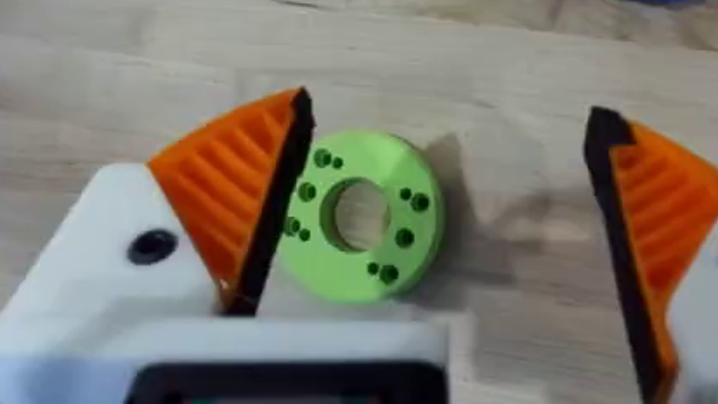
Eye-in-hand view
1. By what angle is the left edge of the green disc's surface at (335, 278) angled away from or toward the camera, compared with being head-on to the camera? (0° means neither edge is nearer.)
away by 19°
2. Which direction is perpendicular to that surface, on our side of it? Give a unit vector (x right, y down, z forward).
[-0.29, -0.03, -0.96]
